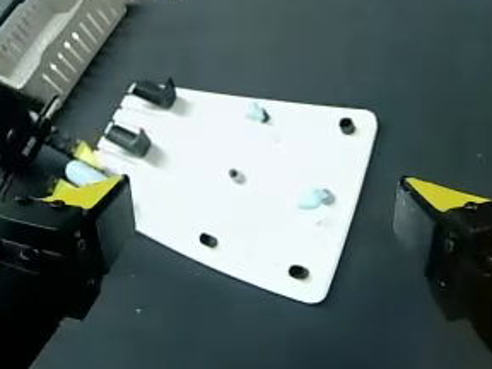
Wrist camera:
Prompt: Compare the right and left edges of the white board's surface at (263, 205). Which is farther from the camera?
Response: left

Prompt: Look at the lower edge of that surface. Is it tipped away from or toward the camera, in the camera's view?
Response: toward

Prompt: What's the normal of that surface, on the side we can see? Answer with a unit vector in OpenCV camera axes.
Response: [-0.42, -0.35, -0.84]

